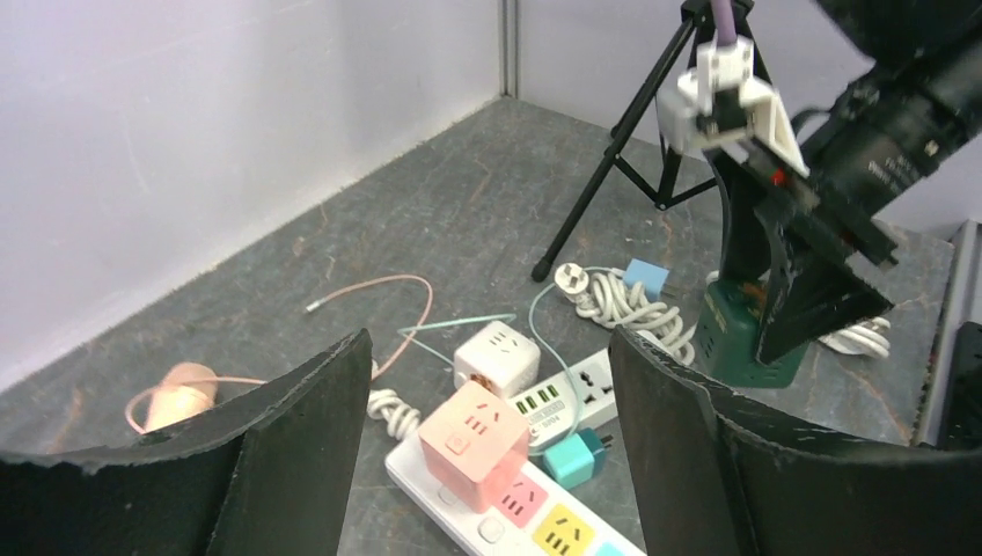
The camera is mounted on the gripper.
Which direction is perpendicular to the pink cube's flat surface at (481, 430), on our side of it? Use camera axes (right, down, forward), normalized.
[-0.02, -0.70, -0.72]

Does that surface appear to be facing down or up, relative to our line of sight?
Up.

